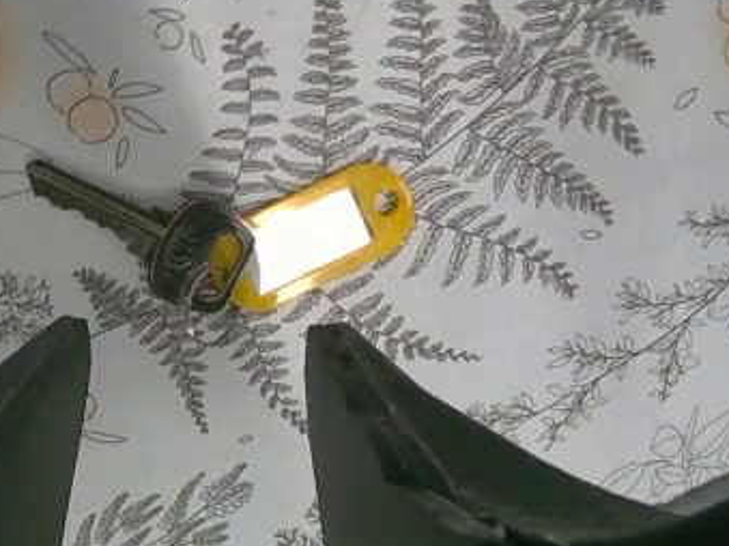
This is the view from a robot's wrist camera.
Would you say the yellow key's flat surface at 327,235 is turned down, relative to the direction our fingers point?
no
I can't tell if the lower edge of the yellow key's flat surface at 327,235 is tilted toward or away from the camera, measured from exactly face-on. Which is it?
away
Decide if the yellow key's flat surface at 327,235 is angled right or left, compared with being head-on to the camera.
right
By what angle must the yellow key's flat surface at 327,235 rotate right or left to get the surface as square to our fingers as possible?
turn it 9° left
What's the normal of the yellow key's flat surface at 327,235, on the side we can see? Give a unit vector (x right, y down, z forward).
[0.30, 0.21, -0.93]
